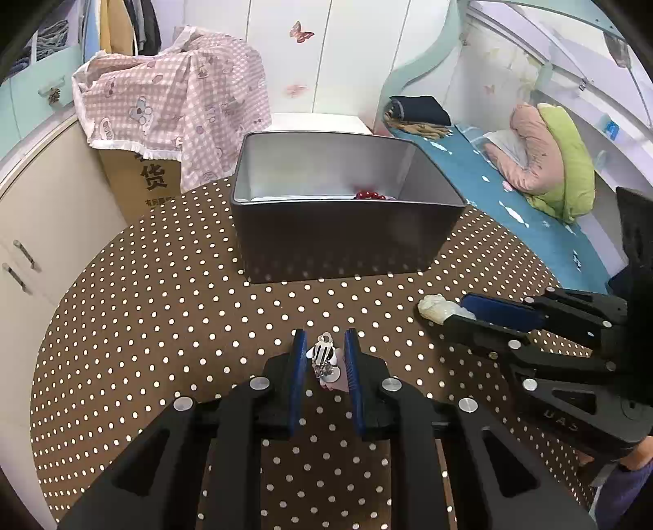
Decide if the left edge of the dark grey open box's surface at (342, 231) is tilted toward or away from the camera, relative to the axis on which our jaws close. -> toward
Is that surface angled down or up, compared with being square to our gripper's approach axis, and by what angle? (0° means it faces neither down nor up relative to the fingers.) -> down by 40°
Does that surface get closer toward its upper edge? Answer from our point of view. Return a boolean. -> true
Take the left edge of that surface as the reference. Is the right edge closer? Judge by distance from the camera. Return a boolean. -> false
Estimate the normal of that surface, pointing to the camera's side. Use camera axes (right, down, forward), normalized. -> [0.16, 0.79, -0.59]
